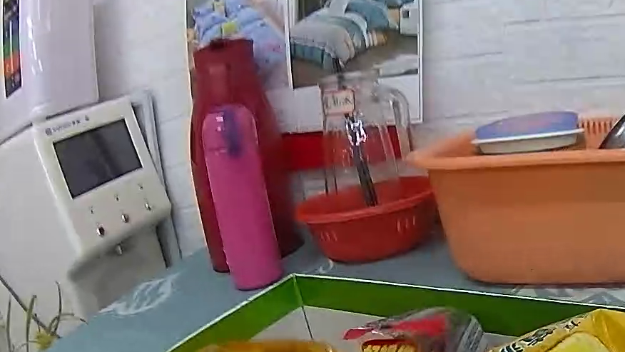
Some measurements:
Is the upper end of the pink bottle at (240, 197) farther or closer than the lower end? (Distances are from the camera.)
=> closer
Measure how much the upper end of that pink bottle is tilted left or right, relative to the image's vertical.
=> left by 12°
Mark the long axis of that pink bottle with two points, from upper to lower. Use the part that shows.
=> (224, 105) and (262, 287)
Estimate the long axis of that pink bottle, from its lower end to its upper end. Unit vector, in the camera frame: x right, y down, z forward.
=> [-0.19, -0.97, -0.15]
